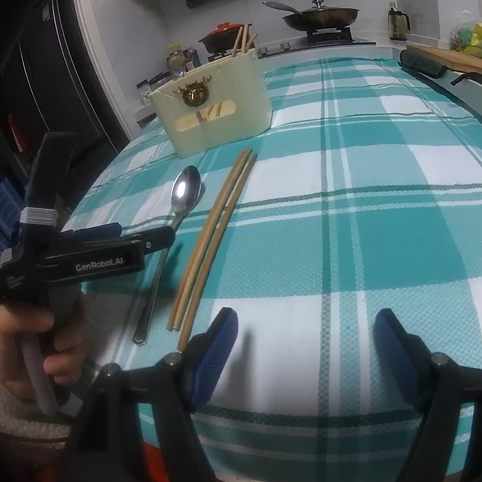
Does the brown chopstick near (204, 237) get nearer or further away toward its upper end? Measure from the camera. further away
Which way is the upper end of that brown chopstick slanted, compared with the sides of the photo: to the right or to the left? right
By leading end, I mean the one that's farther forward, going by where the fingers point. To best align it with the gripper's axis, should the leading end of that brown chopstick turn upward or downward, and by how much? turn it 39° down
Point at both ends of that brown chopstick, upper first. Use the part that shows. (248, 147) and (172, 331)
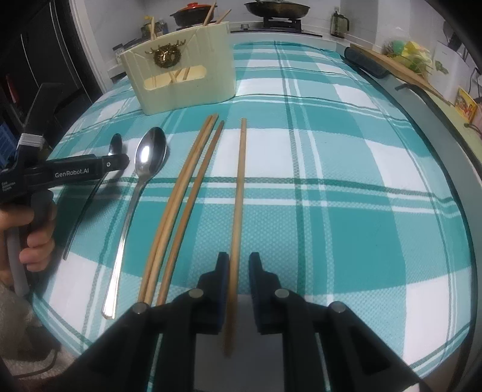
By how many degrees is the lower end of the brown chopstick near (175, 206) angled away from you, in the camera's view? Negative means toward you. -33
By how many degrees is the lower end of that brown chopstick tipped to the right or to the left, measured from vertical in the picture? 20° left
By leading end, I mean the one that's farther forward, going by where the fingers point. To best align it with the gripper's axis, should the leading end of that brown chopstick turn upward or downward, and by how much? turn it 46° down
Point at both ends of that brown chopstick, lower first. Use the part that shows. (146, 303) and (216, 113)
